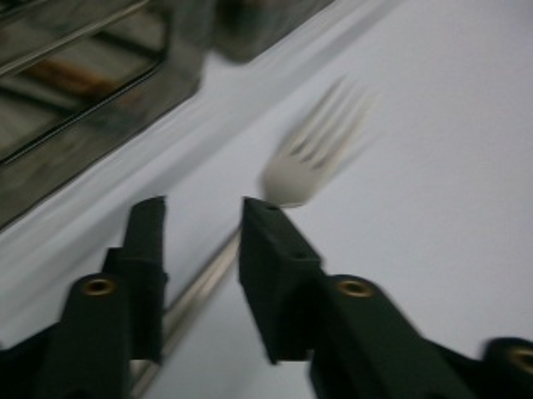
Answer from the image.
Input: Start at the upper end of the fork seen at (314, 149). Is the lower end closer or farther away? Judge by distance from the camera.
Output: closer
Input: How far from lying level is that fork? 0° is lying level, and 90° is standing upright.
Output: 1 deg
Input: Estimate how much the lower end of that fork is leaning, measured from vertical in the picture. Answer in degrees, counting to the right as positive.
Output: -36
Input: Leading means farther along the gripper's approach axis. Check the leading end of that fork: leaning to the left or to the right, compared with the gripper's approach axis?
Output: to the right
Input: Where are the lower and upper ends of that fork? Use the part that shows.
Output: (274, 204) and (358, 88)
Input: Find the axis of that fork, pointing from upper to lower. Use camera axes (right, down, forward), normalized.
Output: [-0.48, 0.65, -0.59]
